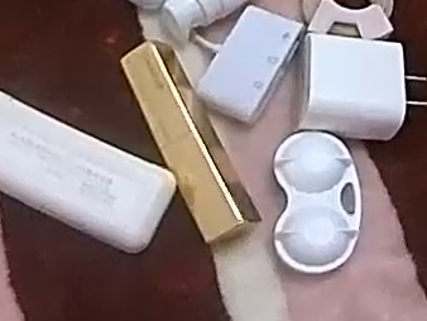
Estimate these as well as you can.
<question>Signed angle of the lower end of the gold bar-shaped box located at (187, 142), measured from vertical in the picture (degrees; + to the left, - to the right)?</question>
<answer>-26</answer>
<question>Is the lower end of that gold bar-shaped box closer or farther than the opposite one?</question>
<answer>closer</answer>
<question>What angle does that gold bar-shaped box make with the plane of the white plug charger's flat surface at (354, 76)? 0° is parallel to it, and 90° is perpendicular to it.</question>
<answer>2°</answer>
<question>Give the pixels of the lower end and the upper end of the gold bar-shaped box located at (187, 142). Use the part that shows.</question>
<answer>(235, 239) and (141, 44)</answer>
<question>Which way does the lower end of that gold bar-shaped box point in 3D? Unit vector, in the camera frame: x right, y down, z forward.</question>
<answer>[0.41, 0.86, -0.32]</answer>
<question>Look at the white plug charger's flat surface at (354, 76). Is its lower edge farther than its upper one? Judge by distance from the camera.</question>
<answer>no</answer>
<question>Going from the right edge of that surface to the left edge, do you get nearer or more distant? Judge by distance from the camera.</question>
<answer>nearer</answer>
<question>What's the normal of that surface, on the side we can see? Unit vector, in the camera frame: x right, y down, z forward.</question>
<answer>[0.17, -0.37, -0.91]</answer>
